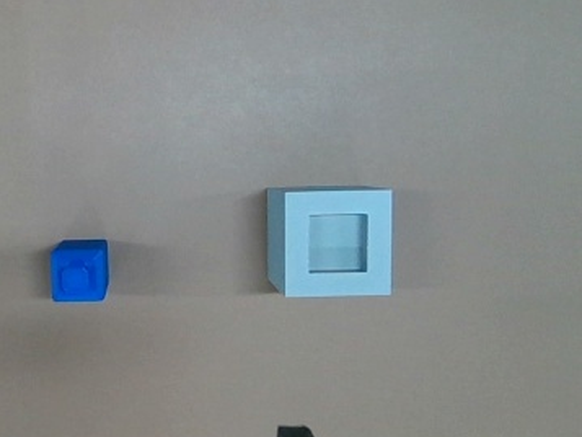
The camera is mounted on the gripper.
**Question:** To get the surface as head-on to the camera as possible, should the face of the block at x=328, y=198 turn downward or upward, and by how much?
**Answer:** Turn it up by 3 degrees.

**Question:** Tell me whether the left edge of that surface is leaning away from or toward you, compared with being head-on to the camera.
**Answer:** Toward.

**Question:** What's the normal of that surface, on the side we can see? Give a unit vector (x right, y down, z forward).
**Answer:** x=0.21, y=0.09, z=-0.97

